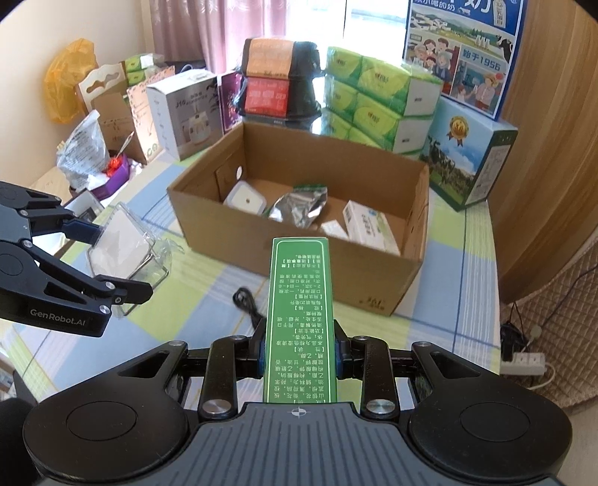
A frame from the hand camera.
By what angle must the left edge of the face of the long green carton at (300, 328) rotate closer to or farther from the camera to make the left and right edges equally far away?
Turn it 2 degrees closer to the camera
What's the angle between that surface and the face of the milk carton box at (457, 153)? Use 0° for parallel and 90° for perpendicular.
87 degrees
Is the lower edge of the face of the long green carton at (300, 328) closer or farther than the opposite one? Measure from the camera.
Closer
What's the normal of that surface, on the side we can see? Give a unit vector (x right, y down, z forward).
x=-0.03, y=-0.66, z=-0.75
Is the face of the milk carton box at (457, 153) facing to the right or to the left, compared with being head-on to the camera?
Left
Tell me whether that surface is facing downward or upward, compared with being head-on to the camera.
Down
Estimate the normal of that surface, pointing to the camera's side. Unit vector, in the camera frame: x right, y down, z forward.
x=-0.89, y=0.33, z=-0.31
